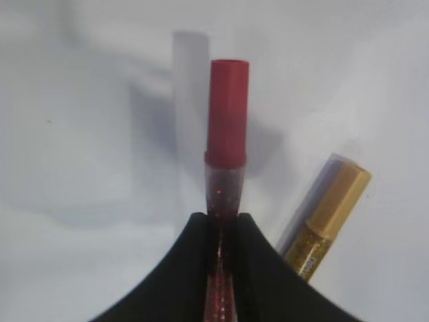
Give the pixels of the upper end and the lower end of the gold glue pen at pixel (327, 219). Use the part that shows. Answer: (360, 166) and (294, 272)
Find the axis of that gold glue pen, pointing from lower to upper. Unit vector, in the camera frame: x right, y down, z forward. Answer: x=0.42, y=-0.86, z=-0.30
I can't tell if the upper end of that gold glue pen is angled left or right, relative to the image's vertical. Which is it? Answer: Right.
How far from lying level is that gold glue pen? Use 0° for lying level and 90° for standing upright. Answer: 1°.
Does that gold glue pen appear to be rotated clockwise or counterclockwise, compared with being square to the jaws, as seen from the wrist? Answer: Clockwise.
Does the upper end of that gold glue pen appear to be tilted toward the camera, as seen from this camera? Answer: Yep.
